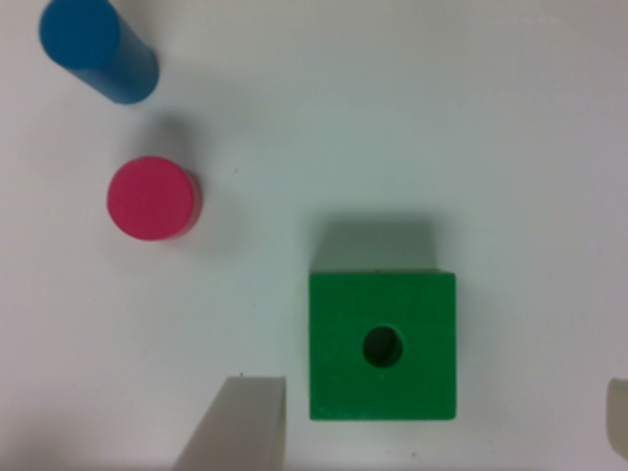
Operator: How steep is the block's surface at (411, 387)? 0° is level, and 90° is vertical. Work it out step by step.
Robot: Normal (right, down, forward): [0.02, 0.02, -1.00]
Up: [0.02, 0.01, -1.00]
Result: 1 degree
